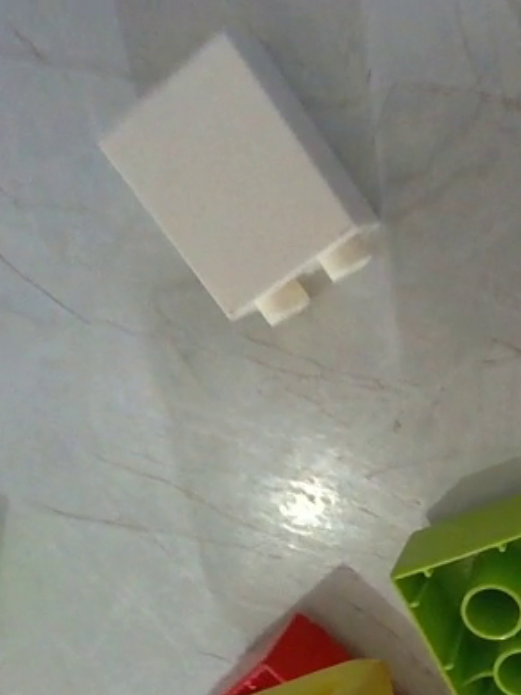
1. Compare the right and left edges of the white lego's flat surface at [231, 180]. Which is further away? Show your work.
Normal (right, down, forward): (-0.42, 0.22, -0.88)
Result: Left.
